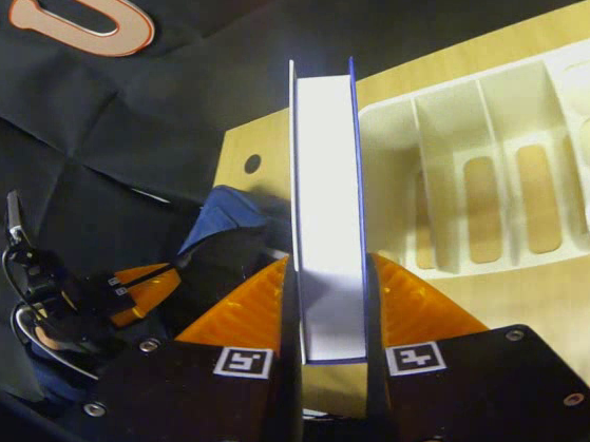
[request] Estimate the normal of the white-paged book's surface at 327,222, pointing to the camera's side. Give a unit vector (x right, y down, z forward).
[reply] x=-0.13, y=0.00, z=-0.99
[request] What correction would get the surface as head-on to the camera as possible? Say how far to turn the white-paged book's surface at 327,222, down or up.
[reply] 0 deg.
